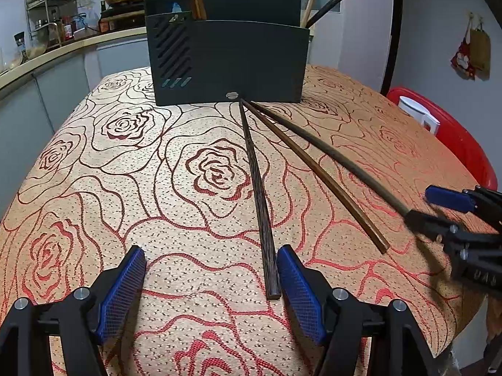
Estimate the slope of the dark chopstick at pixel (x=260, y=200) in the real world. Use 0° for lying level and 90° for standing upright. 0 degrees
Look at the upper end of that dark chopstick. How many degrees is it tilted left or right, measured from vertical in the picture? 10 degrees left
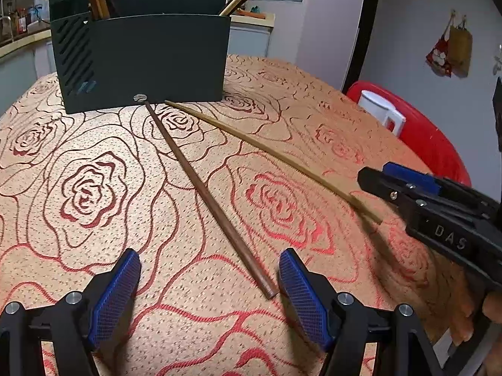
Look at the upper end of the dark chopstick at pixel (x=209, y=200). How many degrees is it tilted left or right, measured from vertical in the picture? 34 degrees left
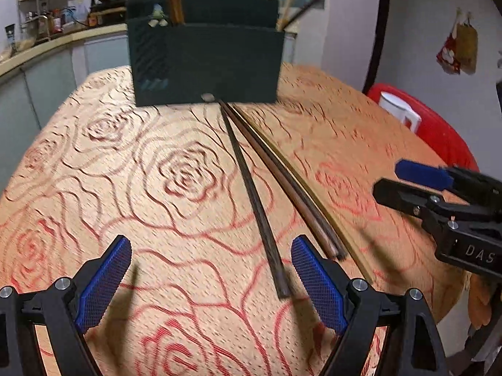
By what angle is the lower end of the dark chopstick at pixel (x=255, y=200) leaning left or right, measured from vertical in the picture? 19 degrees right
